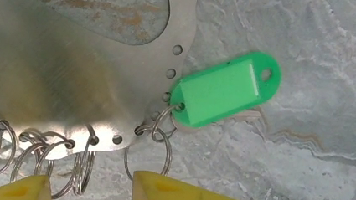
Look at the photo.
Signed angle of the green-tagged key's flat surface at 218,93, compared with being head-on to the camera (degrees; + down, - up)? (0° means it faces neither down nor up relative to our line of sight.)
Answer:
14
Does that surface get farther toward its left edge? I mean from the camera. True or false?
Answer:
False.
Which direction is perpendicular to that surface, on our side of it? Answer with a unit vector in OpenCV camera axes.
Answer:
[0.37, 0.23, -0.90]
